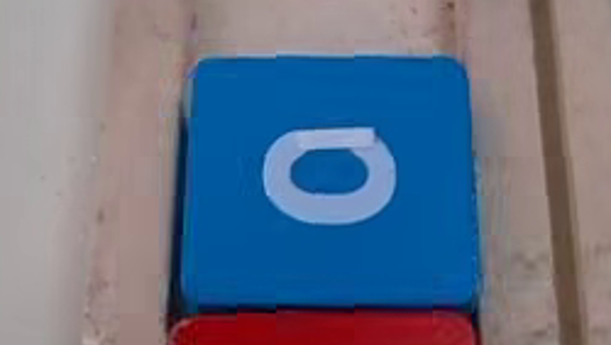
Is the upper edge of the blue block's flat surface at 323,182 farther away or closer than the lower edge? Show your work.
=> Normal (right, down, forward): x=-0.19, y=-0.55, z=-0.82
Result: farther away
